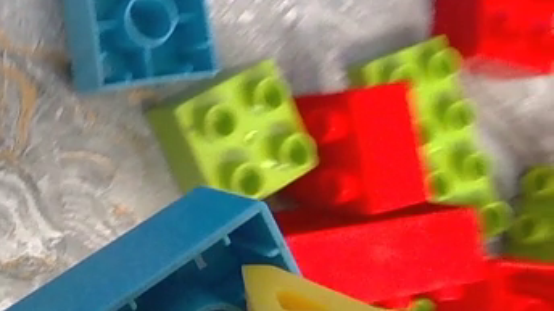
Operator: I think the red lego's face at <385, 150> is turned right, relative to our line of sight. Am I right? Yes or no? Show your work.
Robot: Normal (right, down, forward): (0.55, 0.01, -0.83)
Result: yes
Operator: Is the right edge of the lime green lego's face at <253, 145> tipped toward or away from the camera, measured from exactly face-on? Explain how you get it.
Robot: Normal (right, down, forward): (0.54, 0.00, -0.84)
Result: away from the camera
